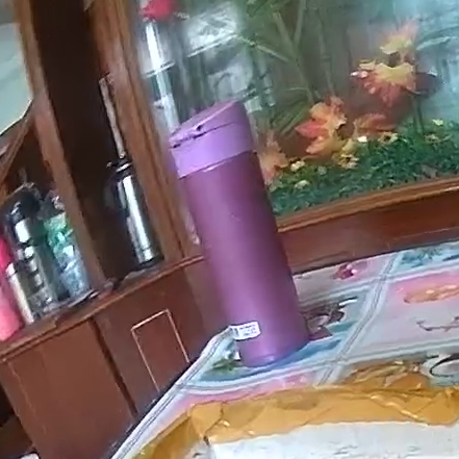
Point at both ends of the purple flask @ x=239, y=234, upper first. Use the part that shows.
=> x=203, y=110 and x=281, y=359
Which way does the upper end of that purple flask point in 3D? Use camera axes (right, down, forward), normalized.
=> x=-0.34, y=-0.93, z=-0.10
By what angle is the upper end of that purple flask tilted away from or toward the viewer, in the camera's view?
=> Toward by 7 degrees.
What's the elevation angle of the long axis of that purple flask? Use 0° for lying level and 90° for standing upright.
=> 89 degrees.
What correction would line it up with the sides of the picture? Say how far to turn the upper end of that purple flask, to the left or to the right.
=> Turn it right by 17 degrees.
